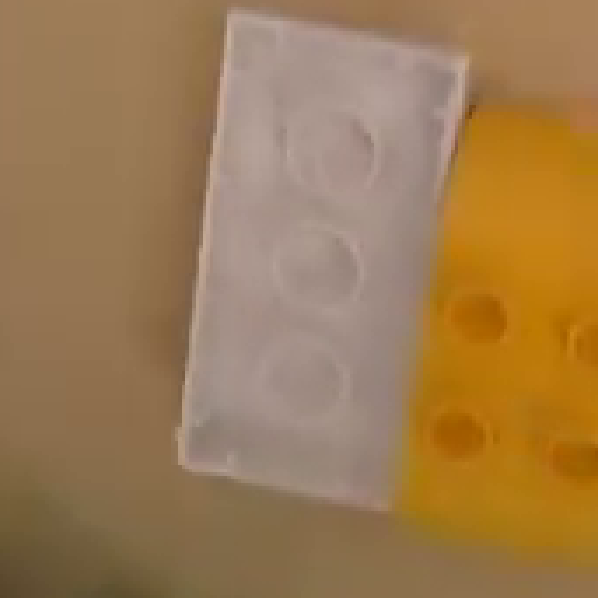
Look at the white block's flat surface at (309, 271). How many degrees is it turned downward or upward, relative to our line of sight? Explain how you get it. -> Normal (right, down, forward): x=-0.30, y=0.23, z=-0.93
Result: Down by 13 deg.
